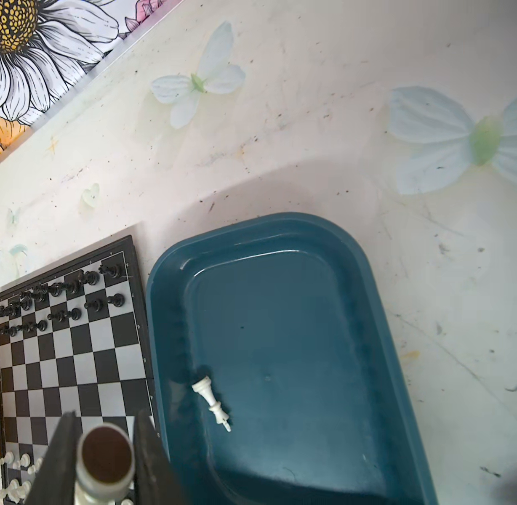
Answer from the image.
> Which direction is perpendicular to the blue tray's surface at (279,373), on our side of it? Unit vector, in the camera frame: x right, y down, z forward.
(-0.15, -0.14, -0.98)
